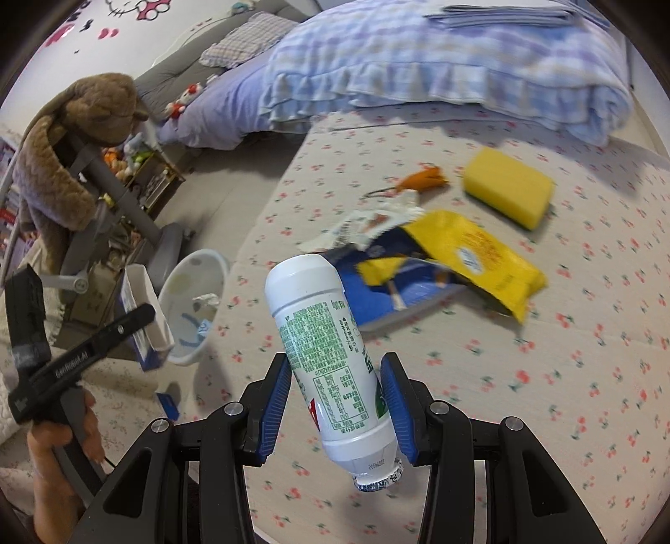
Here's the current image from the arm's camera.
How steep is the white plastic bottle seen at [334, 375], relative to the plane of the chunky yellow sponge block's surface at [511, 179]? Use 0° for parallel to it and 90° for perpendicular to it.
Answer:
14 degrees.
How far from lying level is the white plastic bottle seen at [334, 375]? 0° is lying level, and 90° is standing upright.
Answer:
16 degrees.
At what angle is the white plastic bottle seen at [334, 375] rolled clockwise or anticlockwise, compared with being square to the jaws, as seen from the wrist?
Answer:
23 degrees anticlockwise.
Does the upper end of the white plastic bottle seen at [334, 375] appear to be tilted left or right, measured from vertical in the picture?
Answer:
Left.
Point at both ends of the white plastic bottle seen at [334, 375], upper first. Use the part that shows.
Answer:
[292, 257] and [381, 490]
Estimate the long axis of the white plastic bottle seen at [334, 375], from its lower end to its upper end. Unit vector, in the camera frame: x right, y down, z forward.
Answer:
[-0.35, -0.89, 0.30]
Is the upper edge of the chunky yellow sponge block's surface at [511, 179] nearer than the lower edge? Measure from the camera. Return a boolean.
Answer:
False
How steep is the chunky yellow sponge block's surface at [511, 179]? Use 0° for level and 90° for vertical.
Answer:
3 degrees.
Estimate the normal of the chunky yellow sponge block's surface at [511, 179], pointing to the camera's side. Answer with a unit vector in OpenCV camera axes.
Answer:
[-0.40, -0.40, -0.82]
